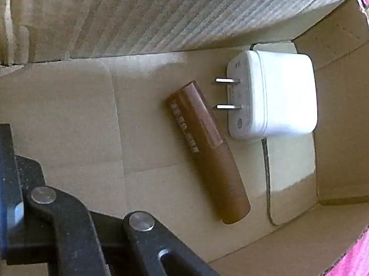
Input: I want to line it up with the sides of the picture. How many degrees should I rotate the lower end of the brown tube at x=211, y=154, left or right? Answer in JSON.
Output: {"turn": "left", "degrees": 21}
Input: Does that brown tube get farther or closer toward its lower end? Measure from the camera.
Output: Farther
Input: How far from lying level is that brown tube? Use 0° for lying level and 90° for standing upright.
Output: 2°
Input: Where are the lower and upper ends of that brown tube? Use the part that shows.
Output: x=234, y=223 and x=181, y=87
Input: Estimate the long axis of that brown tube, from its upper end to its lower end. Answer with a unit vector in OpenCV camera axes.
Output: [0.43, 0.88, 0.19]
